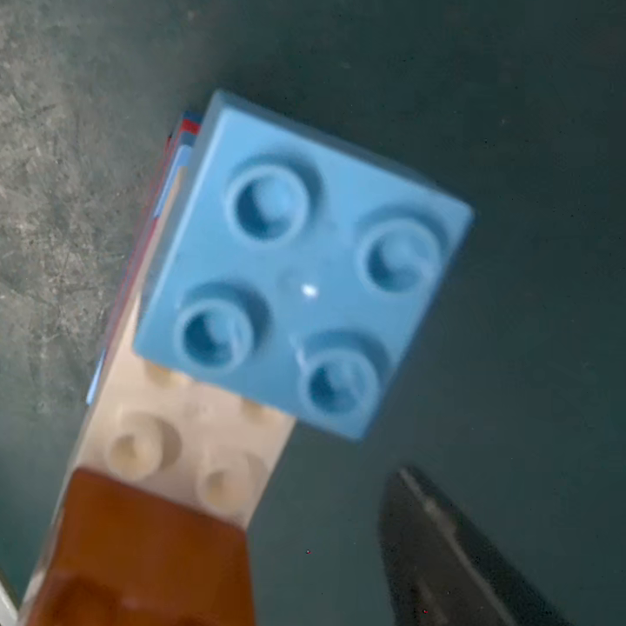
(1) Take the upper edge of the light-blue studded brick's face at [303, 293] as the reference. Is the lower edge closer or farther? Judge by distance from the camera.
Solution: Farther
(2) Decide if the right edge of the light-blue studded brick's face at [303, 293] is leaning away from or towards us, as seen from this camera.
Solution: Away
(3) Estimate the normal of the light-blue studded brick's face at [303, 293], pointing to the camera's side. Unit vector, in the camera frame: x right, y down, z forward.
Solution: [0.21, 0.39, -0.90]
